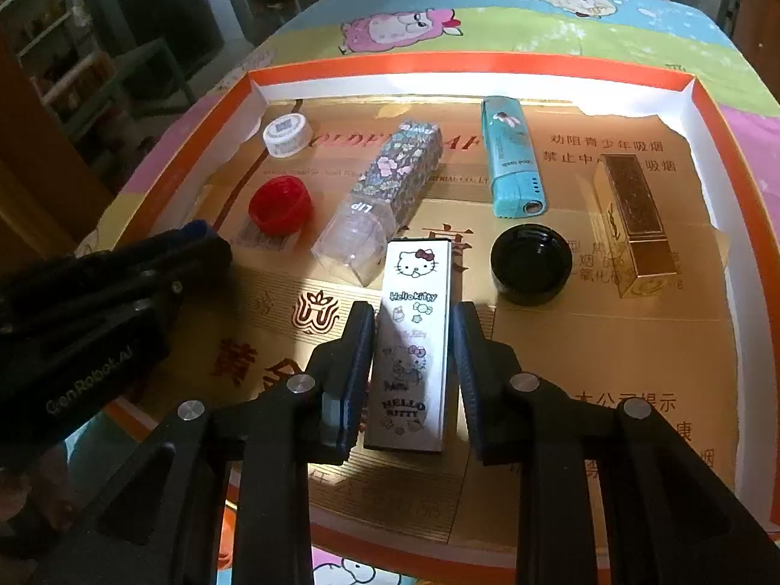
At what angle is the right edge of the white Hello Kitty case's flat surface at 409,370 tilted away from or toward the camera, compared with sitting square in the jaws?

toward by 8°

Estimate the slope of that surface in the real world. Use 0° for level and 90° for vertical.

5°

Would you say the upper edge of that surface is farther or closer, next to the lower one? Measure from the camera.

farther

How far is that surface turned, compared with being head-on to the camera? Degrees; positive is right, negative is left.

-9

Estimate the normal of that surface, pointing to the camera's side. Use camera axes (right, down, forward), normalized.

[-0.20, -0.38, -0.91]

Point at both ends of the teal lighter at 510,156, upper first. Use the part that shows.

496,94 and 523,218

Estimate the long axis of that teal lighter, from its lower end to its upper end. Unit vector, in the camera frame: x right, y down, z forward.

[0.08, -0.88, 0.47]

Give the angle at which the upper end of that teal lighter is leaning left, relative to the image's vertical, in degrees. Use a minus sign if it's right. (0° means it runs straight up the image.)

12

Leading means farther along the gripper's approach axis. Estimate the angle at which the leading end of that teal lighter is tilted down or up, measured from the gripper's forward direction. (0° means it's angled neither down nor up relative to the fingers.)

up by 35°

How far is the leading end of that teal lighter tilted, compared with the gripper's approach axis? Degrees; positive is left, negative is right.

-3

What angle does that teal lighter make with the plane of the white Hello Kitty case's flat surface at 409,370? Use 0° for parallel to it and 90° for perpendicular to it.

6°

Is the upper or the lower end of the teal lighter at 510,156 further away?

upper

